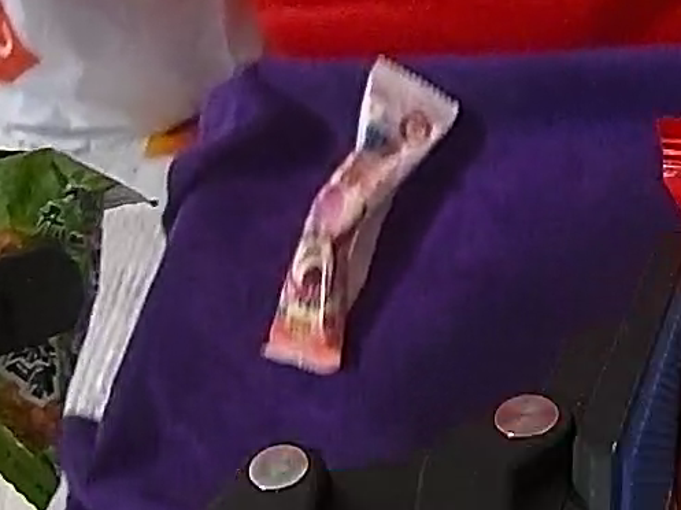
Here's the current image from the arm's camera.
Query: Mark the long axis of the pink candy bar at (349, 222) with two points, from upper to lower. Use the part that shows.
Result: (421, 77) and (286, 369)
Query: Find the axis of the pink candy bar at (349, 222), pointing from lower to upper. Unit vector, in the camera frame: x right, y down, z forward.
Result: (0.44, -0.88, 0.18)
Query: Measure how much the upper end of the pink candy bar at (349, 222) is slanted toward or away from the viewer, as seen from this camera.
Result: Away by 13 degrees.
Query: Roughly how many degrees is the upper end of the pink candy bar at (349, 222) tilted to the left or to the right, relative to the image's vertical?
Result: Right by 25 degrees.
